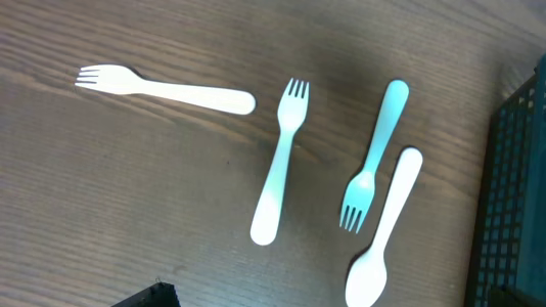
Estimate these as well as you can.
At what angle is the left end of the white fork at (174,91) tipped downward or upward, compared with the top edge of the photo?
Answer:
up by 10 degrees
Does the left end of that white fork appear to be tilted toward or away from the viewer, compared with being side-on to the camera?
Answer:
away
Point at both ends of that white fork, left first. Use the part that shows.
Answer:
(75,73) and (255,106)
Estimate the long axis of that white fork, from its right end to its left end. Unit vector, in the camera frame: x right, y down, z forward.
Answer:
x=-0.98, y=-0.17, z=0.08
